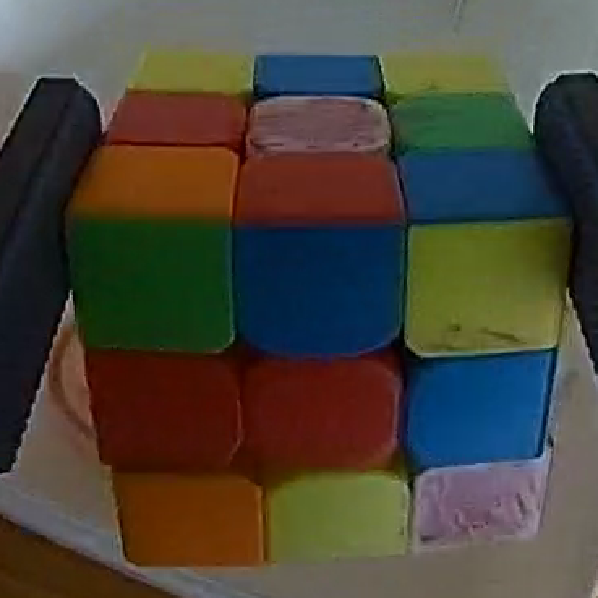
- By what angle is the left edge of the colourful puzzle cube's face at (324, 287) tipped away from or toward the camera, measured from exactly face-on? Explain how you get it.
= Normal (right, down, forward): (0.00, 0.51, -0.86)
Result: toward by 1°
